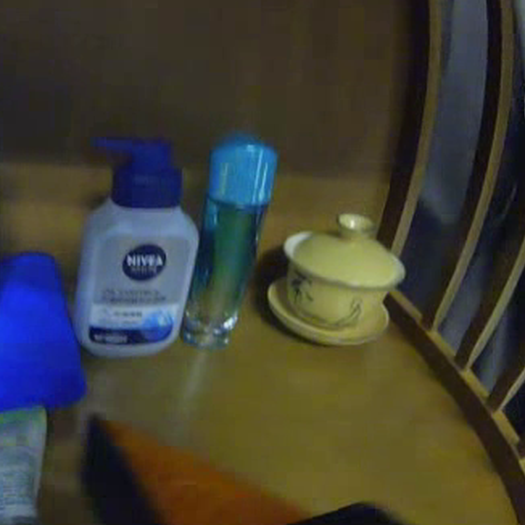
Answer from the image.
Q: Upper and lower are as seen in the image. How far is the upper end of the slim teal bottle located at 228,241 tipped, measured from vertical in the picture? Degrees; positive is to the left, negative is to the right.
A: -11
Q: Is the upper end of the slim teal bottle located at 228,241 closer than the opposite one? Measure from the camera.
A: Yes.
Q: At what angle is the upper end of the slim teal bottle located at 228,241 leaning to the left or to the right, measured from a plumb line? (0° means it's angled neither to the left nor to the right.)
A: To the left by 2°.
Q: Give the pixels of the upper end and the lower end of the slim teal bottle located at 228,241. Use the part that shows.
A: 245,133 and 202,347
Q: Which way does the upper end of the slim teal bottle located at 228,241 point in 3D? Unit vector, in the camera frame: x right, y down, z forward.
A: x=0.20, y=-0.87, z=-0.46
